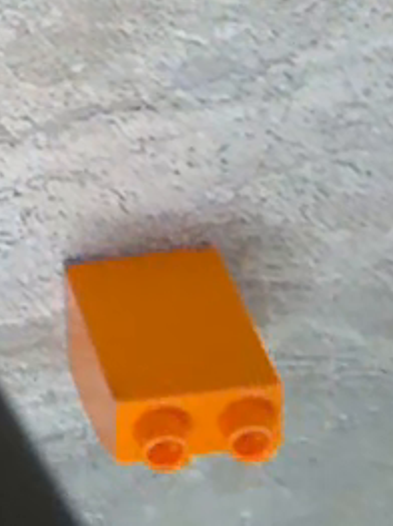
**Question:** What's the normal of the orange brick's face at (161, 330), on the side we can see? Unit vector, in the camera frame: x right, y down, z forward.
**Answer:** x=0.16, y=-0.55, z=-0.82

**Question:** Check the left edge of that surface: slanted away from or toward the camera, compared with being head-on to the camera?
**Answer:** Toward

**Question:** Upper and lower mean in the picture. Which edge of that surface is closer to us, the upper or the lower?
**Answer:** Lower

